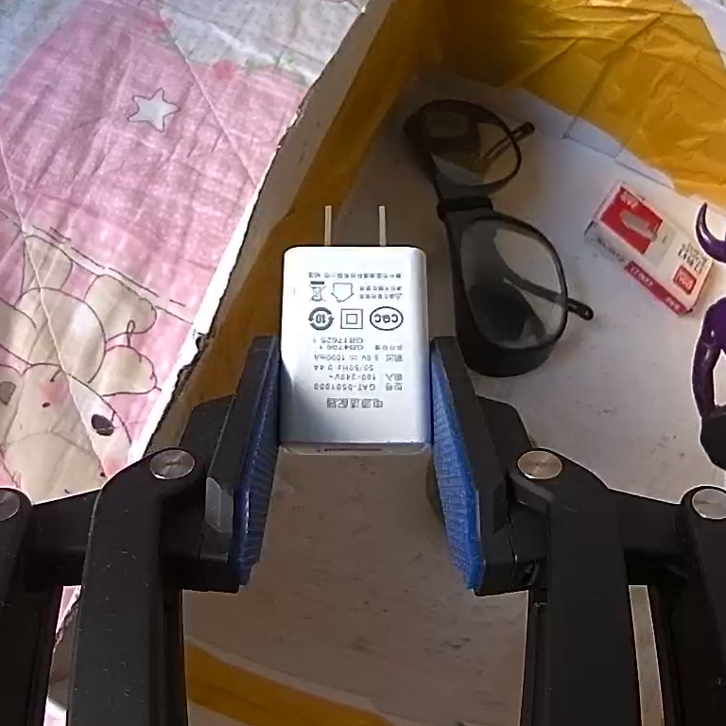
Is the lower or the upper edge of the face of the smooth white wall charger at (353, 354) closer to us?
Lower.
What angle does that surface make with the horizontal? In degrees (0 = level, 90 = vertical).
9 degrees.
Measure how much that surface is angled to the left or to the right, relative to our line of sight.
Left by 1 degree.
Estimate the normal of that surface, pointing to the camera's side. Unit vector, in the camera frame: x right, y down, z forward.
x=0.00, y=-0.18, z=-0.98
